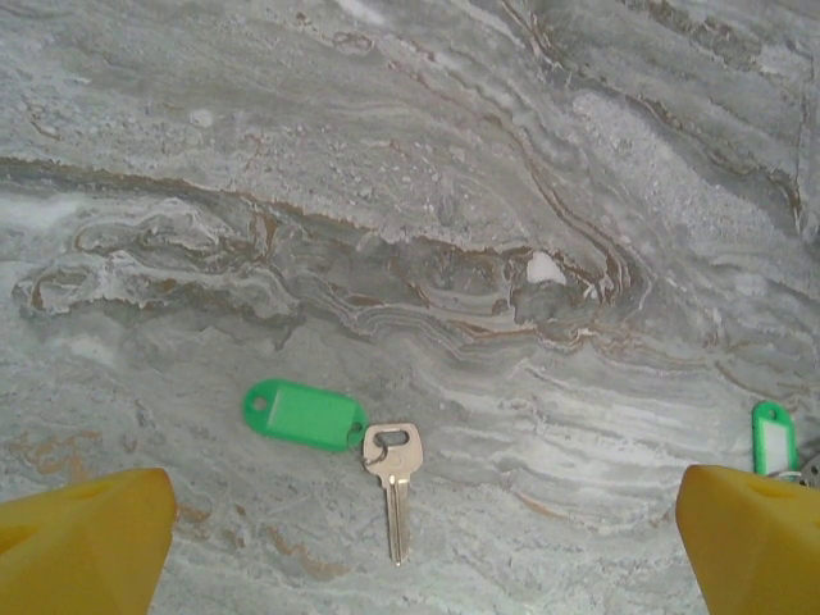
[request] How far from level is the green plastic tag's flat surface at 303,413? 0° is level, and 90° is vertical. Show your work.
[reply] Normal (right, down, forward): [0.20, -0.34, -0.92]
Up: [0.24, -0.33, -0.91]
Result: 2°
